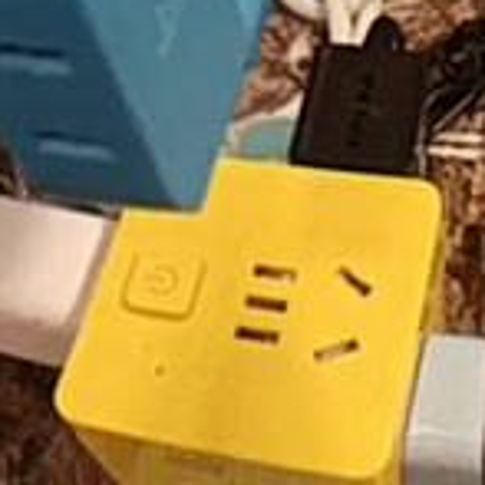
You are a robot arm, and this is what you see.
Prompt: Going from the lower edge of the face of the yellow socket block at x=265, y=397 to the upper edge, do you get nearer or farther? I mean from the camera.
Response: farther

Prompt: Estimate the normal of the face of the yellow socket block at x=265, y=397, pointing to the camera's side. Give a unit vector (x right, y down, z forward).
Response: (-0.14, -0.42, -0.90)

